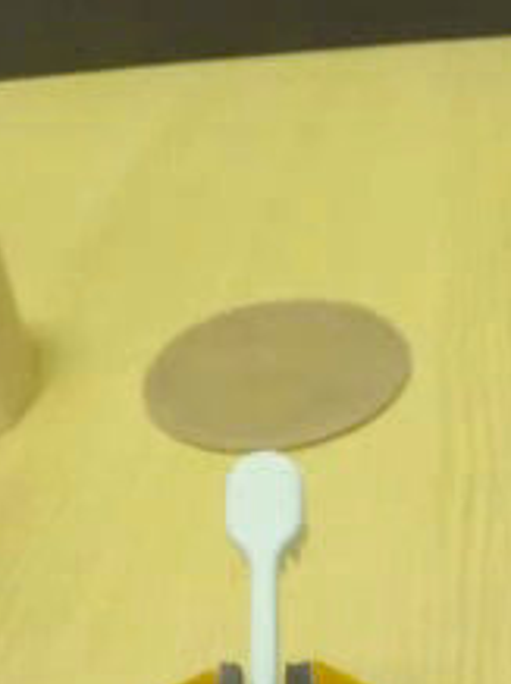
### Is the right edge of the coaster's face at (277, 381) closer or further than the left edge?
Closer.

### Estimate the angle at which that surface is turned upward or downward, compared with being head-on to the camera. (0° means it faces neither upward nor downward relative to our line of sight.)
Up by 55°.

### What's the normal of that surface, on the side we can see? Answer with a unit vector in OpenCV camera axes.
[-0.17, -0.83, -0.53]

